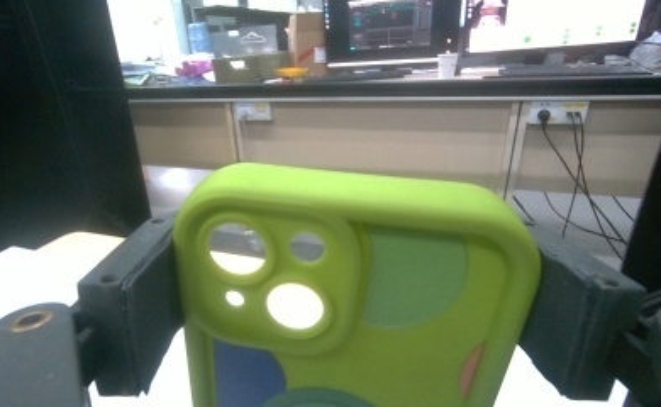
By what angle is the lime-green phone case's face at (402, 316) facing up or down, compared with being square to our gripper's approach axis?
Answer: 1 degree down
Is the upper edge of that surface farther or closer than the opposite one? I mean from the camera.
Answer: Closer
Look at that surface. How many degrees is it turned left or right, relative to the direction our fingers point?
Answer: 7 degrees left
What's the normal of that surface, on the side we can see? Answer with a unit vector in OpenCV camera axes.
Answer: x=-0.04, y=0.30, z=-0.95
